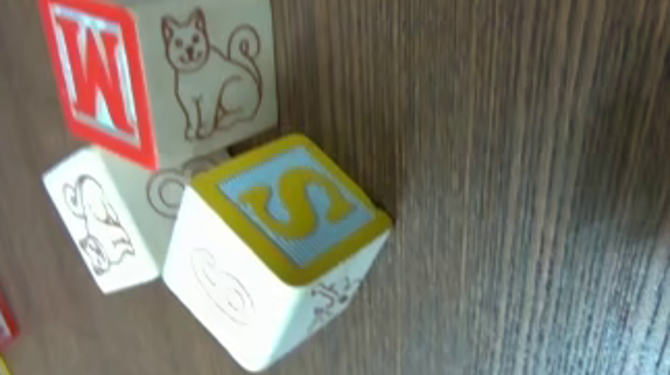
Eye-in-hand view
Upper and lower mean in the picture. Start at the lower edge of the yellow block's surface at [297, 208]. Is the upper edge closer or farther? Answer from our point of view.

farther

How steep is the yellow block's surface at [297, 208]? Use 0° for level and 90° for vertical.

90°

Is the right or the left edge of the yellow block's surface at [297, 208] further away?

right

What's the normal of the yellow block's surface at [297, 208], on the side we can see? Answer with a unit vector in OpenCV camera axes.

x=0.32, y=-0.65, z=-0.69

